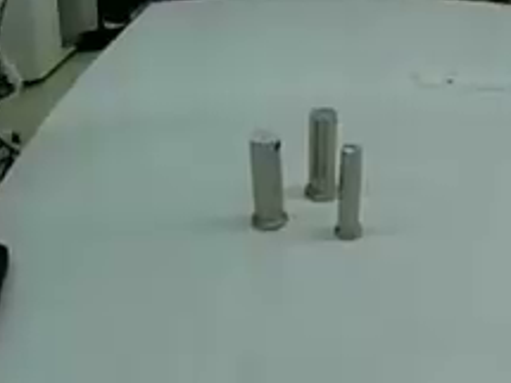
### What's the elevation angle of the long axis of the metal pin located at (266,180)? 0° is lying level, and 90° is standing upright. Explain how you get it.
Ends: upper (264,131); lower (270,230)
Axis, lower to upper (right, down, forward): x=-0.08, y=-0.84, z=-0.53
Up: x=-0.07, y=-0.84, z=-0.53
Result: 89 deg.

